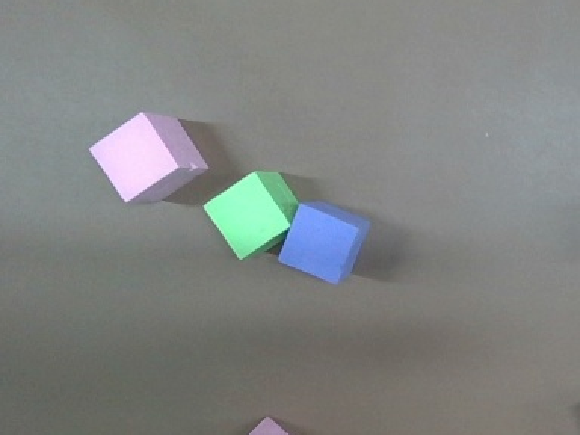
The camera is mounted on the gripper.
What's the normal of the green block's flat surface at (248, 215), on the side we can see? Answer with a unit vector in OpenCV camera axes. x=-0.32, y=0.09, z=-0.94
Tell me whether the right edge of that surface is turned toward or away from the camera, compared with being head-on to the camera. toward the camera
